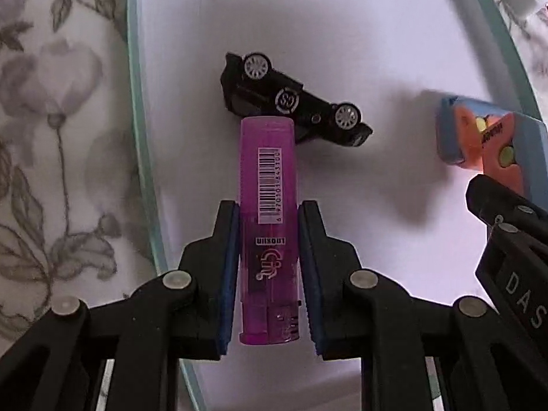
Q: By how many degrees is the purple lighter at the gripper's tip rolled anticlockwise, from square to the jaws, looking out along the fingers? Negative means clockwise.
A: 1
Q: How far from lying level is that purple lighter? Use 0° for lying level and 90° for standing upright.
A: 2 degrees
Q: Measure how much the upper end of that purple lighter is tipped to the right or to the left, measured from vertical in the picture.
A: To the left by 1 degree
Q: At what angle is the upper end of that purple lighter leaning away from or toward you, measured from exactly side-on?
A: Away from me by 2 degrees
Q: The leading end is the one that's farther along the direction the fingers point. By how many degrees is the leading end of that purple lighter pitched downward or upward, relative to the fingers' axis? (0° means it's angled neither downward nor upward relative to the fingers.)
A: Upward by 55 degrees
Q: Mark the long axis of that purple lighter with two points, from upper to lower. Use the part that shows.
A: (268, 116) and (270, 344)
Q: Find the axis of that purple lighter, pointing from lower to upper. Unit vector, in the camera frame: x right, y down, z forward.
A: (-0.01, -0.99, 0.10)
